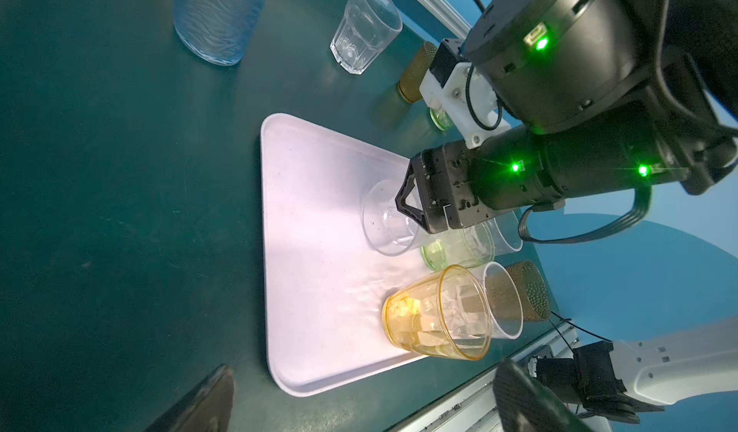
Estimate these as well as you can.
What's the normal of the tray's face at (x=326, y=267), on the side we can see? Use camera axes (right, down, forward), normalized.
x=0.62, y=-0.35, z=-0.70

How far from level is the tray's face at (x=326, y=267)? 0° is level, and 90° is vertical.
0 degrees.

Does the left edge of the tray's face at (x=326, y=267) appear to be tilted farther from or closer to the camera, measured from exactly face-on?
Closer to the camera.

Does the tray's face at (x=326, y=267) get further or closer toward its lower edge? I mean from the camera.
Closer.

